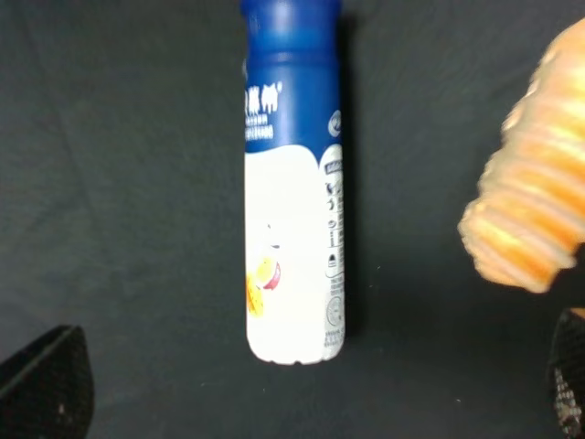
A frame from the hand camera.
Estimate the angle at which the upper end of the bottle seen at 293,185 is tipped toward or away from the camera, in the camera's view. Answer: 1° toward
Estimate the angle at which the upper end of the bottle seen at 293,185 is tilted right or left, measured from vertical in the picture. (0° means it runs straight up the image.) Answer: 1° right
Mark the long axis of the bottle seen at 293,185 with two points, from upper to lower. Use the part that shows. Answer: 295,0 and 292,363
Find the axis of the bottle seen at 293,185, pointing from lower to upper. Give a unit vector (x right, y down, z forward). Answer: x=0.01, y=-1.00, z=-0.08
